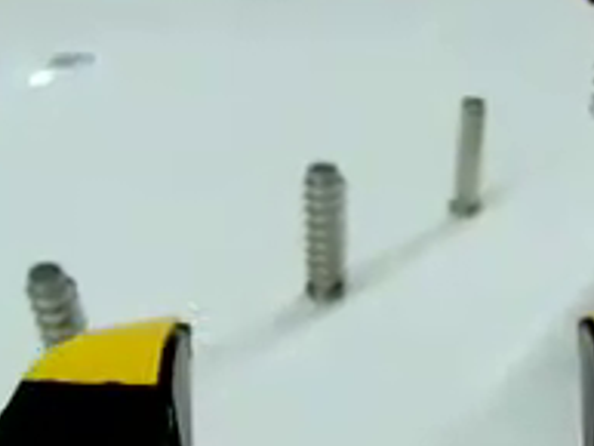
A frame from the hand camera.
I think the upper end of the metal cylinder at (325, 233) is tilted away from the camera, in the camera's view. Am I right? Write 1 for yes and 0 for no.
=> 0
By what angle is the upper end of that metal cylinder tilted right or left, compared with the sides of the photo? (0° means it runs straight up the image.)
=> 1° left
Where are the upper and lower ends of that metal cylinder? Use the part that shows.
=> (325, 164) and (326, 302)
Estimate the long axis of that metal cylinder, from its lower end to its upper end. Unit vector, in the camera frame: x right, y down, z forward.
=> x=-0.02, y=-0.84, z=-0.54
